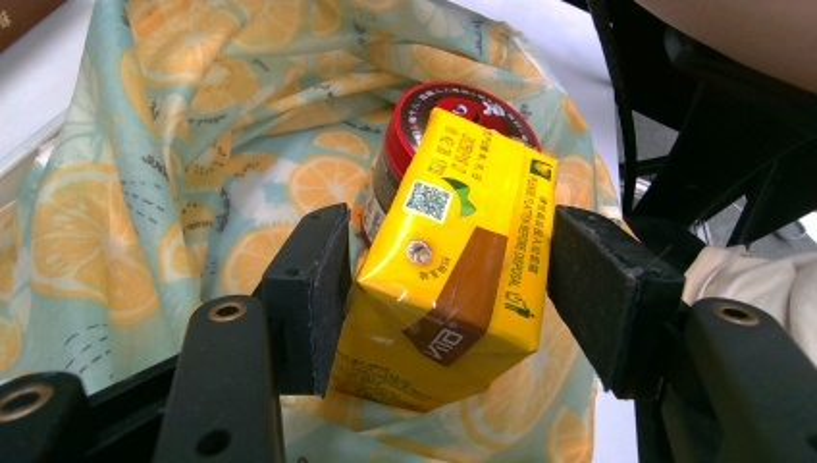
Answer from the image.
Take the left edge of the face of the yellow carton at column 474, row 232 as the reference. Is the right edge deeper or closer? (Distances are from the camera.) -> deeper
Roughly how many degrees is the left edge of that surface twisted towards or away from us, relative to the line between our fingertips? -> towards by 16 degrees
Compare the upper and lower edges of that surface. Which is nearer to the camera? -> lower
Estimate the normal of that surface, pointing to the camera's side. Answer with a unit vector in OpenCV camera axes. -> (0.28, -0.53, -0.80)
